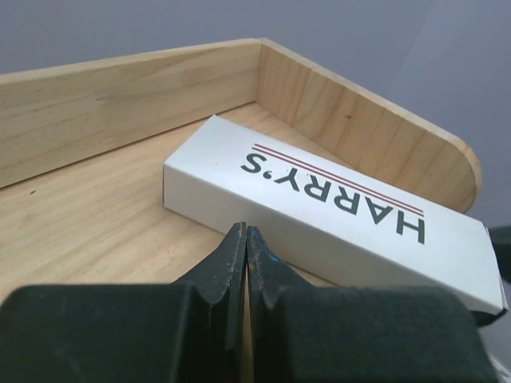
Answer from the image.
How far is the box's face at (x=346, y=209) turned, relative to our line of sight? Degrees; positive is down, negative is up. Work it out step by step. Normal (right, down, forward): [0.18, -0.68, -0.71]
Result: -43
